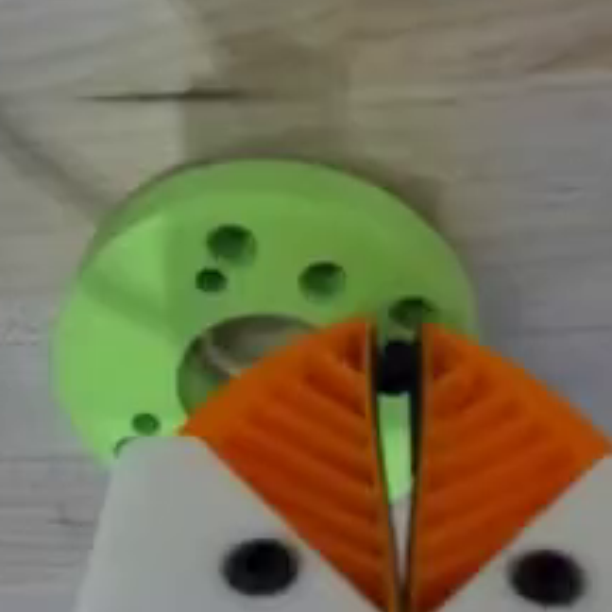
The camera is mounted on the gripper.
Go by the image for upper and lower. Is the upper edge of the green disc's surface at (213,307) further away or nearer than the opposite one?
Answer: nearer
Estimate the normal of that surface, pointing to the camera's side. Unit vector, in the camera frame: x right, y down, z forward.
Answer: [-0.03, 0.55, -0.84]
